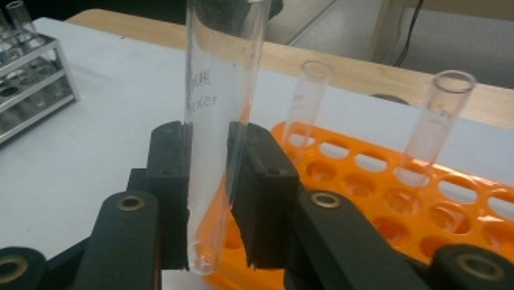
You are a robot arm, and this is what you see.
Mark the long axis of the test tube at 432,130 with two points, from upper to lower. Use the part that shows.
461,71 and 406,184

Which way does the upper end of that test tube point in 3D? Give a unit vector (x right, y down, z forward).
(-0.05, -0.66, -0.75)

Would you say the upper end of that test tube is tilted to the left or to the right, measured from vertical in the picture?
right

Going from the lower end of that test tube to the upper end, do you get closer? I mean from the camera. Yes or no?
yes

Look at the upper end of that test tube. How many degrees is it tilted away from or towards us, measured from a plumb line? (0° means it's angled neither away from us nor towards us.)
8° towards

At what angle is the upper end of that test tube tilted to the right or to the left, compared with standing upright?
1° left

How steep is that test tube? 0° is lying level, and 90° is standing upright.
82°

